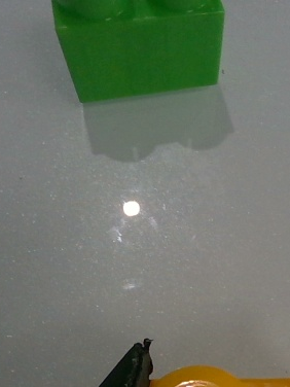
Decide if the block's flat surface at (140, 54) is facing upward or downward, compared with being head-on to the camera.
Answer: downward
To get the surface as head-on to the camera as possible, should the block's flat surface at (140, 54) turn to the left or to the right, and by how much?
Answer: turn it 11 degrees to the left
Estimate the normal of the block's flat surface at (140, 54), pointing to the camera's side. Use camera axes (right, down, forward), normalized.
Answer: x=0.16, y=0.86, z=-0.49
